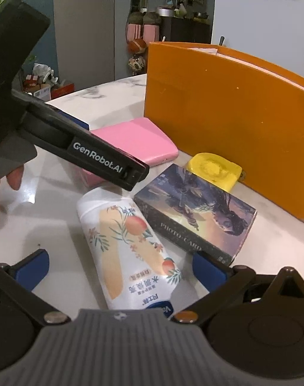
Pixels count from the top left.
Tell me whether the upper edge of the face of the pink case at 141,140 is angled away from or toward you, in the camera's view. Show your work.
Normal (right, down, forward): x=0.12, y=-0.61, z=-0.78
Result: away
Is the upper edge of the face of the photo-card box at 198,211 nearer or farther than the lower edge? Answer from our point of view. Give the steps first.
Normal (right, down, forward): x=0.10, y=-0.71, z=-0.70
Result: farther
